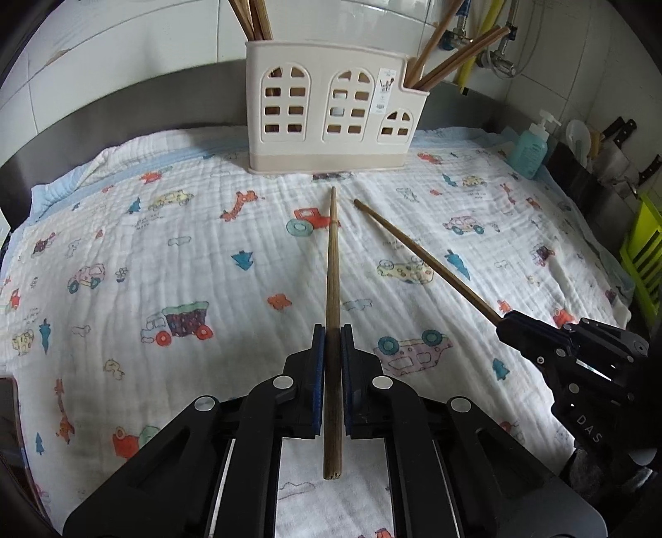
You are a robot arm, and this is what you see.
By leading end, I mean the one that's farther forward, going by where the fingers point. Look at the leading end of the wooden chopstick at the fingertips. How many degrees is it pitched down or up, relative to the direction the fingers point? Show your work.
Ends: upper (333, 187); lower (334, 479)
Axis, lower to upper (right, down, forward): [0.01, -0.66, 0.75]
Fingers: [0.00, -0.27, 0.96]
Result: 26 degrees up
